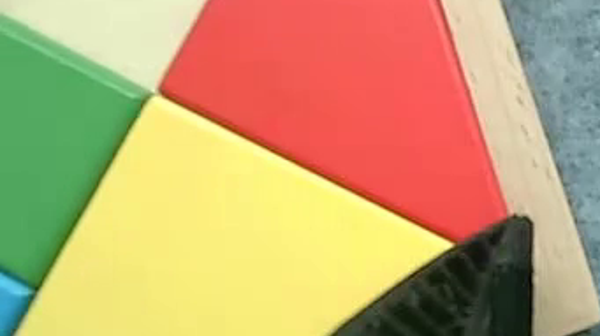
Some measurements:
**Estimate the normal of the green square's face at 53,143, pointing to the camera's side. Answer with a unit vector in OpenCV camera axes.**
[-0.34, -0.06, -0.94]

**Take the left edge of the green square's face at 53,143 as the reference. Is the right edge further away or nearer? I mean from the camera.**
nearer

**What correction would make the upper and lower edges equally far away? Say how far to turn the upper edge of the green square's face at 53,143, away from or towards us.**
turn it 7 degrees towards us

